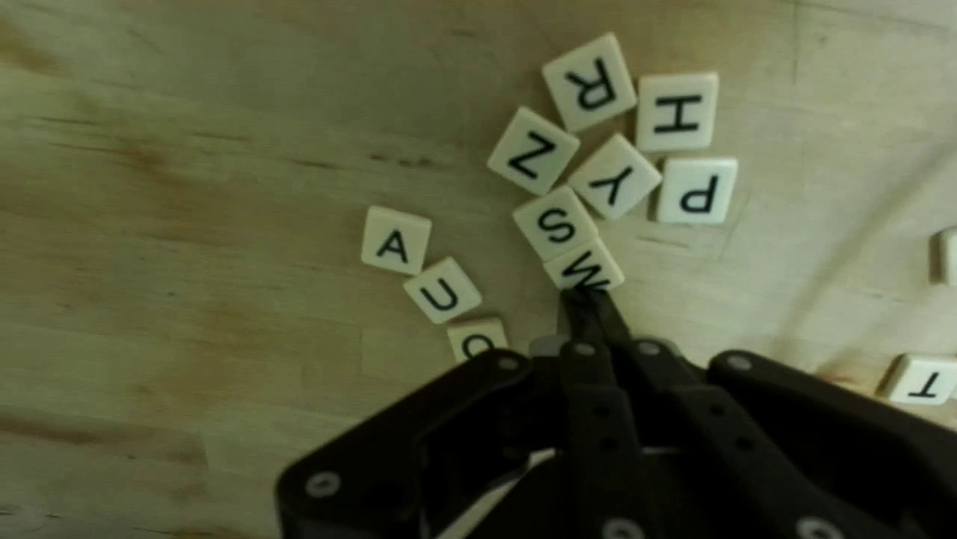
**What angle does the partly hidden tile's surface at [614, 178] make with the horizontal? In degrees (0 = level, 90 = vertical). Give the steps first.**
Normal (right, down, forward): x=-0.06, y=0.52, z=-0.86
Up: x=-0.07, y=0.55, z=-0.83
Result: 2 degrees

